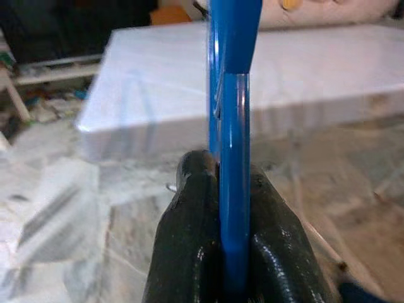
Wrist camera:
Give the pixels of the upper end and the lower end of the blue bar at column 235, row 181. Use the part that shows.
column 234, row 73 and column 236, row 300
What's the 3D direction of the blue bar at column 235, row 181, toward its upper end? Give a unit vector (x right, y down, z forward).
x=0.00, y=-1.00, z=0.04
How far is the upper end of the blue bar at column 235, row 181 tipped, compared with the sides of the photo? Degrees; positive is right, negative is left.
0
